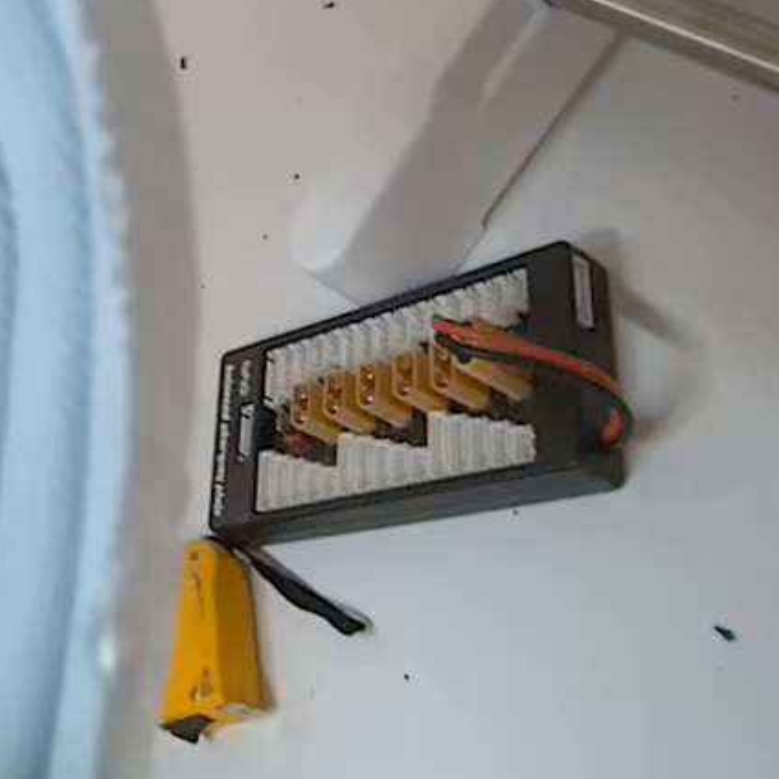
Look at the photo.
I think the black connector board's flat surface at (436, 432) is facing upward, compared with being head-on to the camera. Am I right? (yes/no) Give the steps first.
Normal (right, down, forward): x=-0.64, y=-0.32, z=-0.70
Result: yes
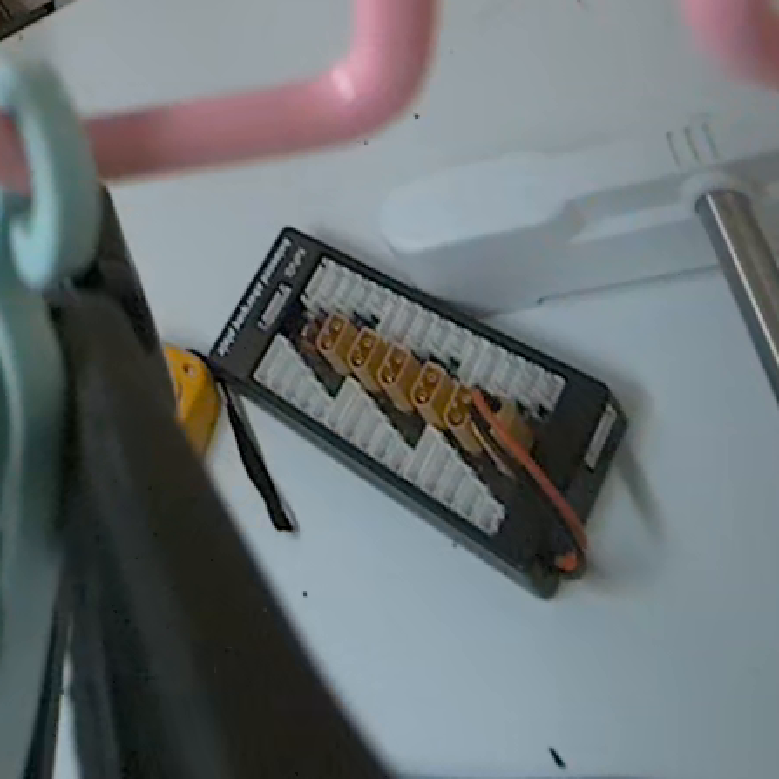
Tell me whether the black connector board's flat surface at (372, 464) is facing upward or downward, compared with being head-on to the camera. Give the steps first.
Normal (right, down, forward): x=-0.37, y=-0.44, z=-0.82
Result: upward
